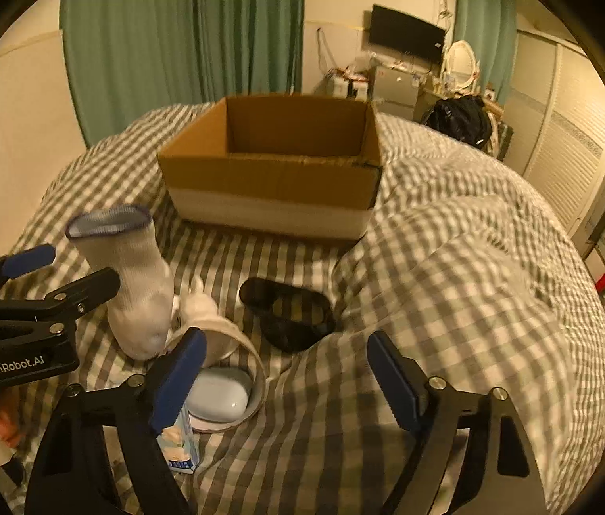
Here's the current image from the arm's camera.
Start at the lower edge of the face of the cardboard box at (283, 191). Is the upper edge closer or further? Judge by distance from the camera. closer
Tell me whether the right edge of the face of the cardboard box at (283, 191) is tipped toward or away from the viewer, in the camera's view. toward
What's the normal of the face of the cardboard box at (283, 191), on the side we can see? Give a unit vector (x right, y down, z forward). (-0.15, 0.79, -0.59)
